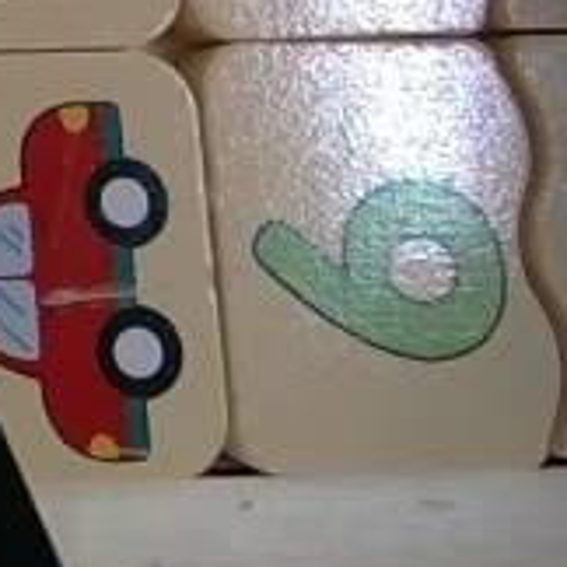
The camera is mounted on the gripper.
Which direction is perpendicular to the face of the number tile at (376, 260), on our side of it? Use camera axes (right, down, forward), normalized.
[0.53, 0.05, -0.84]
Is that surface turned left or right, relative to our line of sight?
Right.
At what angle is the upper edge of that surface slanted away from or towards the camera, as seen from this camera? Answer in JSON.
{"direction": "towards", "degrees": 2}
